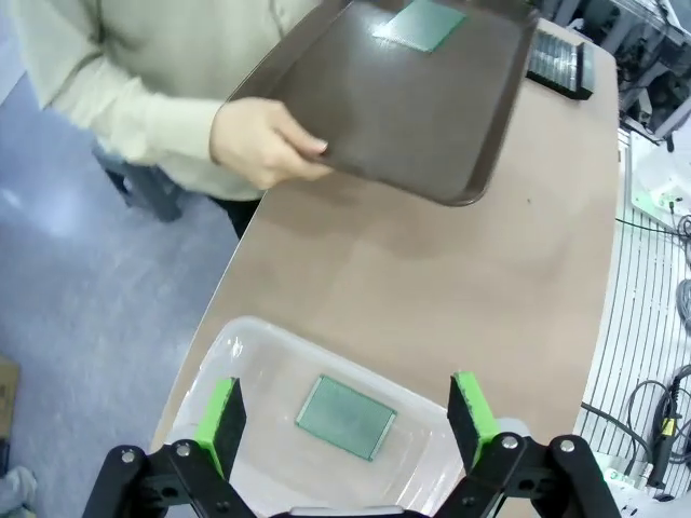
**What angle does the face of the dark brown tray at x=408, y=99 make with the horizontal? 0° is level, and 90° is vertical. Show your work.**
Normal (right, down, forward): [-0.10, -0.37, -0.92]
Up: [0.00, -0.30, -0.95]
Result: 7 deg

